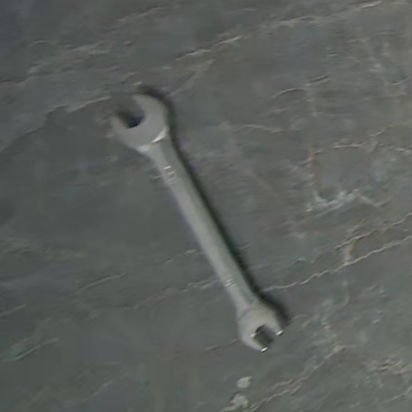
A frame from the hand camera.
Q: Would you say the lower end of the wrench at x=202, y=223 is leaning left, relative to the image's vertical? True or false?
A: false
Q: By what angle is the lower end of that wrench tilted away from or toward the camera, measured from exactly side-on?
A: 3 deg toward the camera
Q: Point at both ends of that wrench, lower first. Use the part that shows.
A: x=271, y=345 and x=129, y=96
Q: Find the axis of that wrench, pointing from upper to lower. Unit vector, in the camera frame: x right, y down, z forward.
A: (0.46, 0.89, -0.06)
